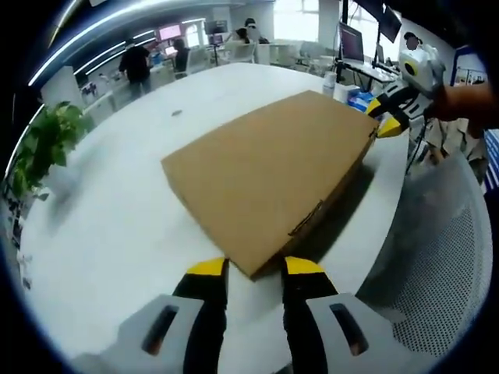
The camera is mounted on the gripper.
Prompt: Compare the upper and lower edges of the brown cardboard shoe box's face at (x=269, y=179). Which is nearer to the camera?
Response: lower

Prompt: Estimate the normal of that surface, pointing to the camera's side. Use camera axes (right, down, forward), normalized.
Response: x=-0.09, y=-0.58, z=-0.81

